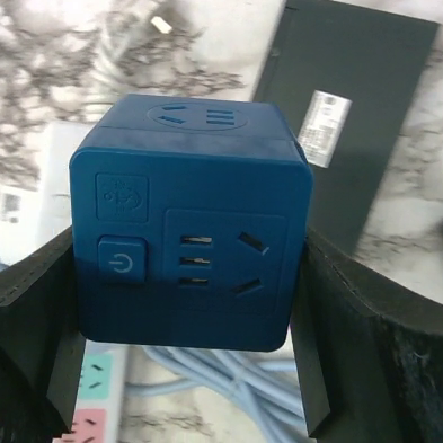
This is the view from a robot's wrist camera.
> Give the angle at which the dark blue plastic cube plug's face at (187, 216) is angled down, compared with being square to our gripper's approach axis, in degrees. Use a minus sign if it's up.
-29
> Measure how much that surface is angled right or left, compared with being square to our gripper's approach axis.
0°
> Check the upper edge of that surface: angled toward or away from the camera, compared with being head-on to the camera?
Toward the camera
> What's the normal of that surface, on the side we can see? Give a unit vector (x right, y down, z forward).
[0.01, 0.44, -0.90]
